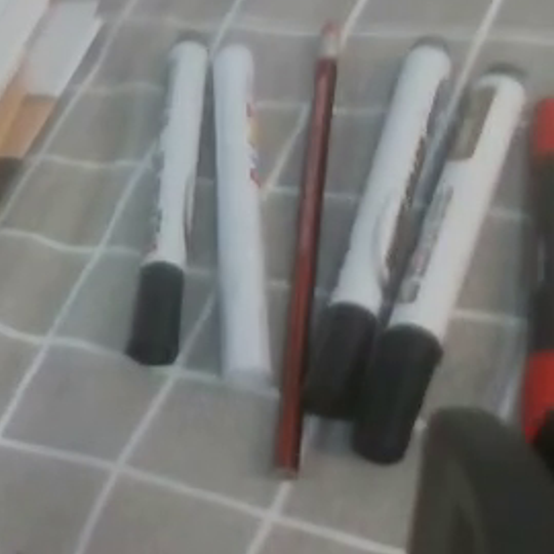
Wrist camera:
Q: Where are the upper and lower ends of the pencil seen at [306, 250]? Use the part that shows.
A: [330, 23] and [282, 474]
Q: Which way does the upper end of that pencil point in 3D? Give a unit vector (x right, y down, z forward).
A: [0.09, -0.77, 0.63]
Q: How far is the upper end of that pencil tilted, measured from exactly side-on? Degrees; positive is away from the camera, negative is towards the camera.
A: 42
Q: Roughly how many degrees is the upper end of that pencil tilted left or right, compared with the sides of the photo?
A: Right by 6 degrees.
